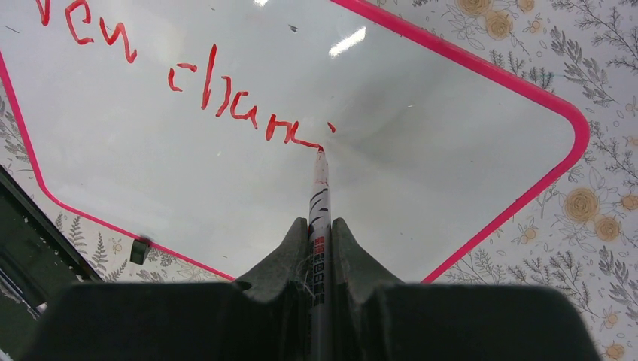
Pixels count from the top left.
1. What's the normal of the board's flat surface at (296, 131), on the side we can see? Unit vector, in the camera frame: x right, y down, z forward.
x=-0.26, y=0.63, z=-0.73
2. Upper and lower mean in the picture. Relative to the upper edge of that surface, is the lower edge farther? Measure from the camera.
Yes.
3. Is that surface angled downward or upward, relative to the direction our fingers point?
Up.
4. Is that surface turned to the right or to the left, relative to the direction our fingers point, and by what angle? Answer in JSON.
{"direction": "left", "degrees": 15}
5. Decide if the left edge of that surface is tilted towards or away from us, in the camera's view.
Away.
